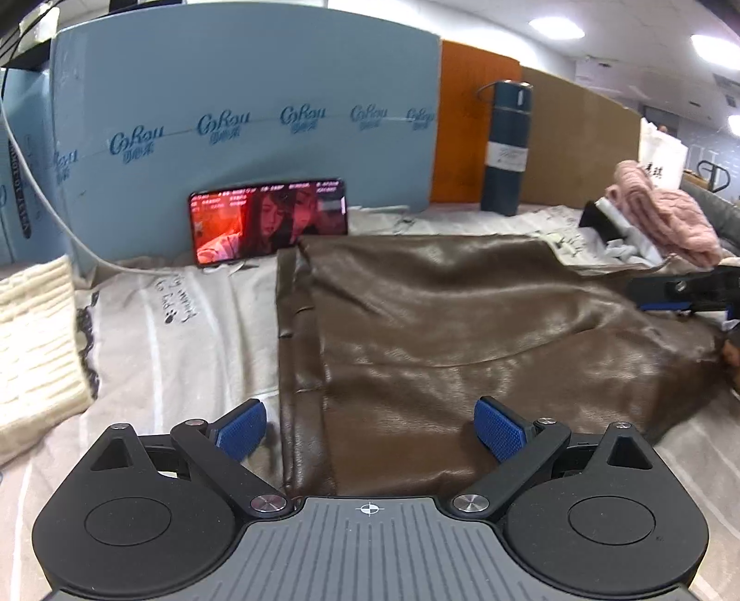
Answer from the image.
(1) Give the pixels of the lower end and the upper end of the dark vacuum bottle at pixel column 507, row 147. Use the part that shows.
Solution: column 498, row 213 and column 512, row 80
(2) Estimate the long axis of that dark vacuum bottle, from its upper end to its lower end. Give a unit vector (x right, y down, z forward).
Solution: (-0.01, 0.86, 0.51)
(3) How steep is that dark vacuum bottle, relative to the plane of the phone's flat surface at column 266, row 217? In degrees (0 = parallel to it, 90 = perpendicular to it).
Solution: 20 degrees
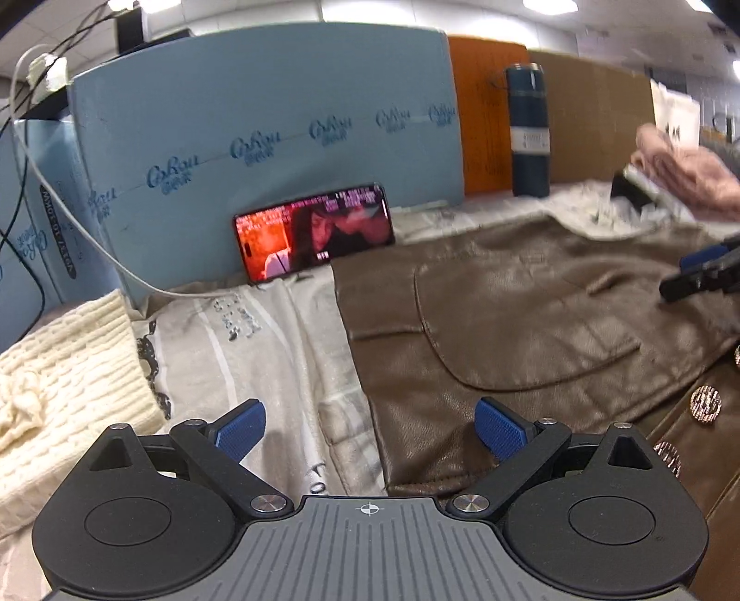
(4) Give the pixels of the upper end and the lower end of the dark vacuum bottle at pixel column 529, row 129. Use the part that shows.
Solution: column 523, row 63 and column 531, row 197
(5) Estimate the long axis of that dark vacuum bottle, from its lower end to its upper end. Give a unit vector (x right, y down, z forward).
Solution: (-0.15, -0.86, -0.49)
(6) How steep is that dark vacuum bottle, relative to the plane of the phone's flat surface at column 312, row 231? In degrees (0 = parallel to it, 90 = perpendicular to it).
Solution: 21 degrees
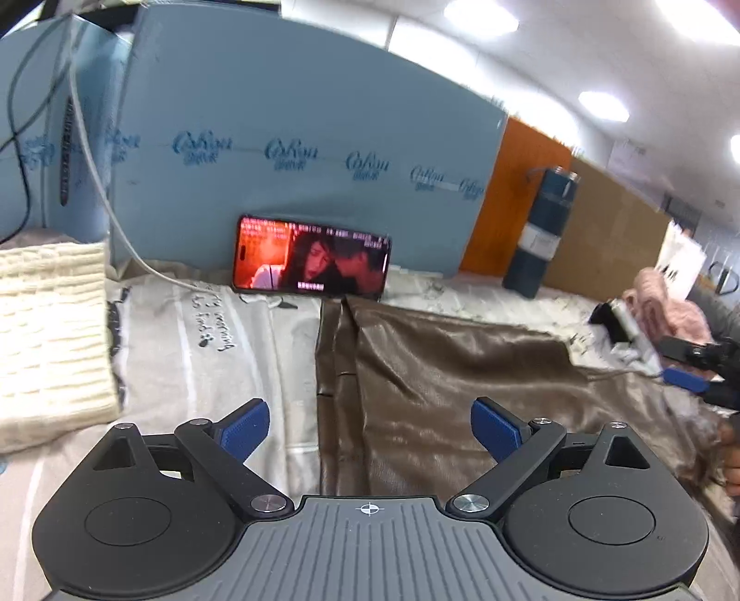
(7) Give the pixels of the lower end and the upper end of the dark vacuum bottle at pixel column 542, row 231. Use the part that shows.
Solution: column 517, row 293 and column 564, row 169
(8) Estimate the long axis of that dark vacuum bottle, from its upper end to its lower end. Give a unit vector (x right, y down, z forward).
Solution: (-0.24, 0.87, 0.42)
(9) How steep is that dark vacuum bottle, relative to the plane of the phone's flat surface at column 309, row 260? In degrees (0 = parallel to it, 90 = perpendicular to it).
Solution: 20 degrees
